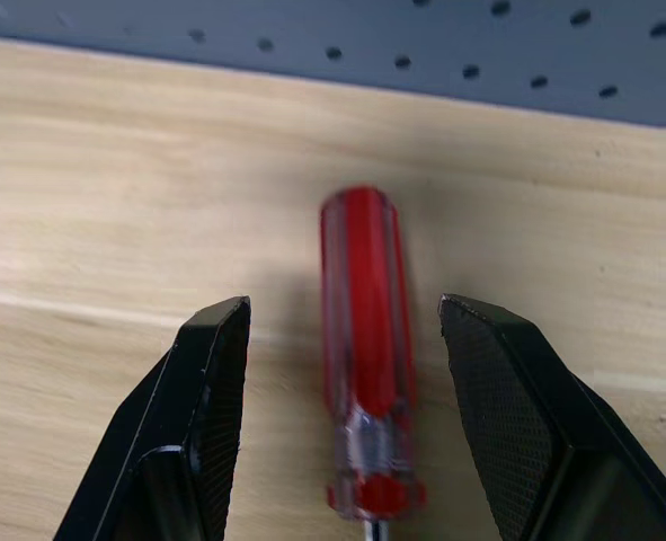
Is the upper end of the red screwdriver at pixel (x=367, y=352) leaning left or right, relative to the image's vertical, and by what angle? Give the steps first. Ends: upper (x=354, y=187); lower (x=382, y=540)
Result: left by 5 degrees
